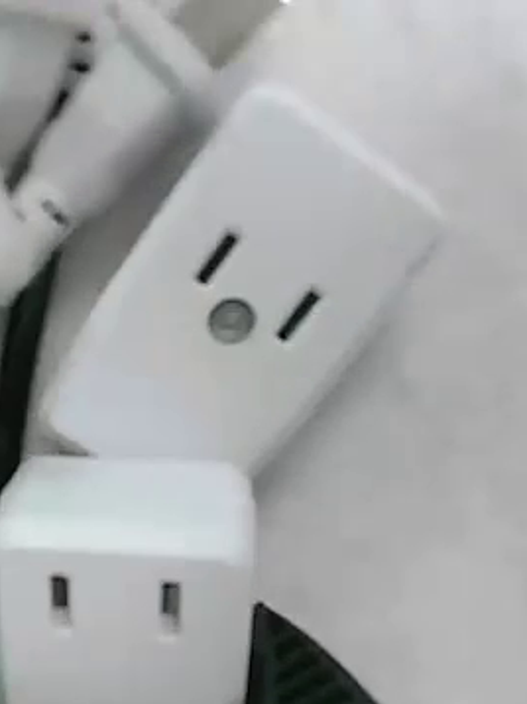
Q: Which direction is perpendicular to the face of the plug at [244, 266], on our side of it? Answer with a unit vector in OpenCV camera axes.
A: x=0.11, y=0.22, z=-0.97
